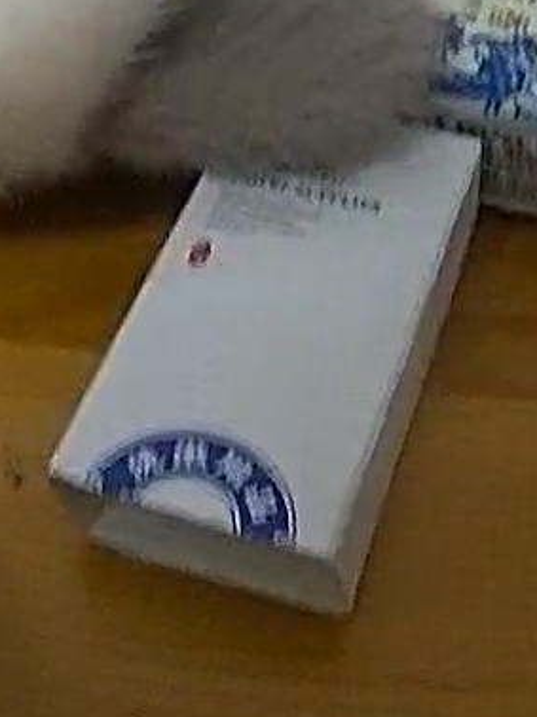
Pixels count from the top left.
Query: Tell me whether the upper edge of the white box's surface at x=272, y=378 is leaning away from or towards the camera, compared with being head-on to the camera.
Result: away from the camera
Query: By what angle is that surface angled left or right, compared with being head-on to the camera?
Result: 3° left
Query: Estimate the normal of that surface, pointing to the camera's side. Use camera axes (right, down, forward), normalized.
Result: x=-0.04, y=-0.56, z=-0.83
